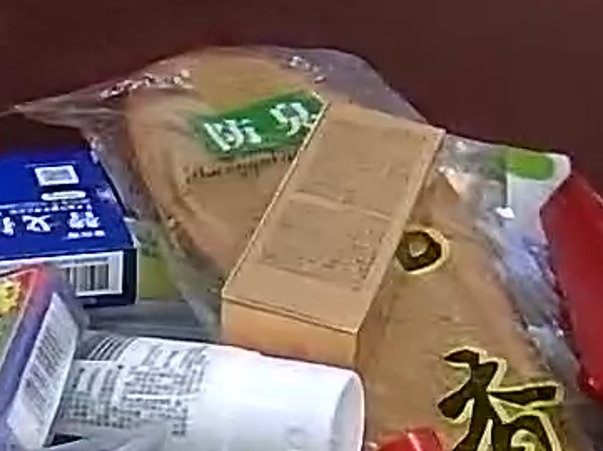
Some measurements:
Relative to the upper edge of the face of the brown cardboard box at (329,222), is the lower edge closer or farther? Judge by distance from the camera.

Closer

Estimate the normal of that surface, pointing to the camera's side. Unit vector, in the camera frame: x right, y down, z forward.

x=0.04, y=-0.74, z=-0.67

